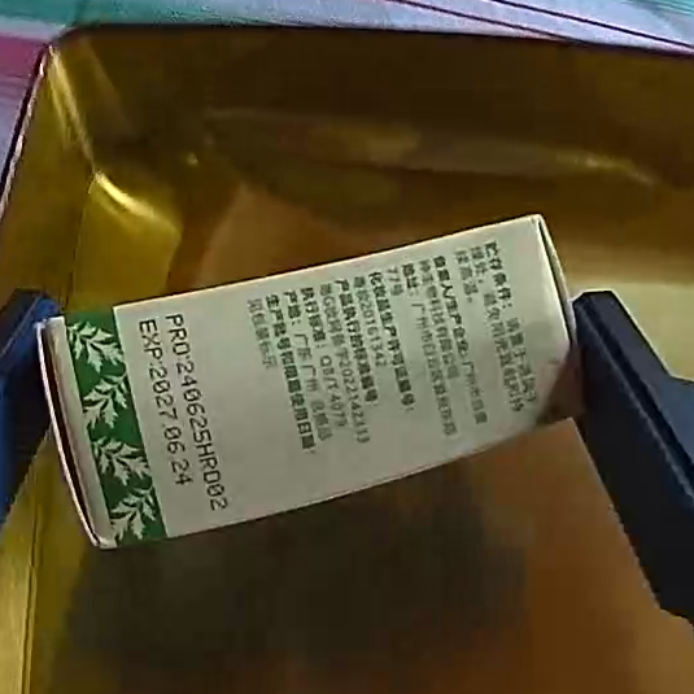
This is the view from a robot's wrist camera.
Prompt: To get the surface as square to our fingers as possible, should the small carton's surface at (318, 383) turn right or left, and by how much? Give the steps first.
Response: Normal (right, down, forward): [0.13, -0.01, -0.99]
Fingers: [-0.05, -0.56, 0.82]
Result: Turn it left by 5 degrees.

